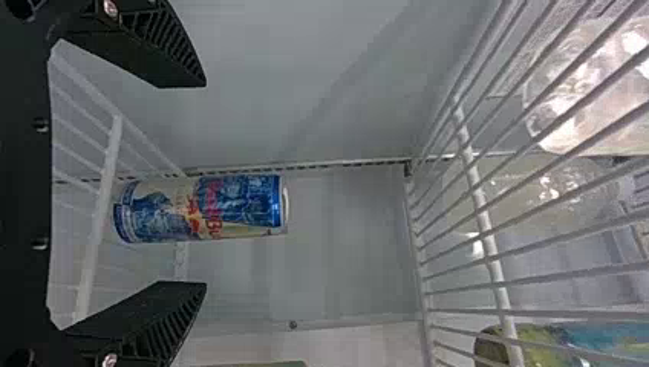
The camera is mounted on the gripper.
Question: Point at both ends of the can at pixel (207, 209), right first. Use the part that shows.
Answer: (287, 205) and (113, 214)

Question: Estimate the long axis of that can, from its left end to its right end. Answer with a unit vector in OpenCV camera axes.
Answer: (1.00, -0.05, 0.03)

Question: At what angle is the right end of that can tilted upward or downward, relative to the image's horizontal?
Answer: 3 degrees up

